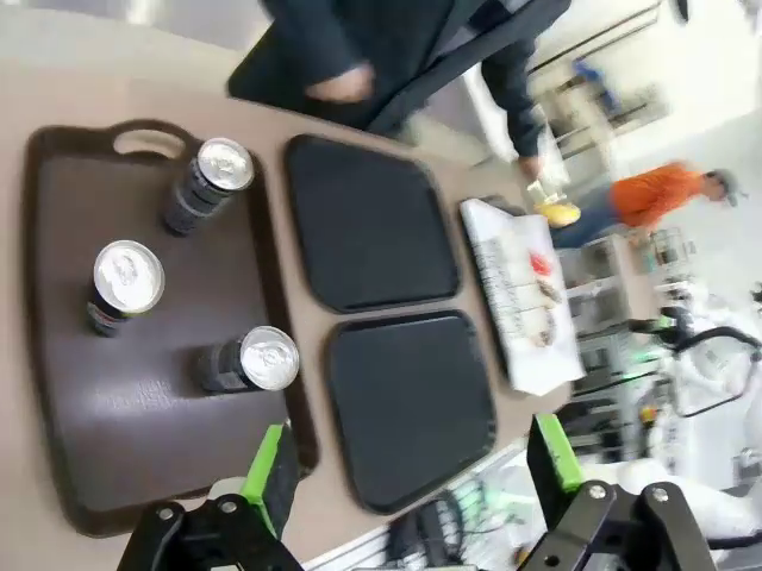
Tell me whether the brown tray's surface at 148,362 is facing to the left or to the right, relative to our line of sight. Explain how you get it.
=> Normal (right, down, forward): (0.67, -0.25, -0.70)
Result: Right.
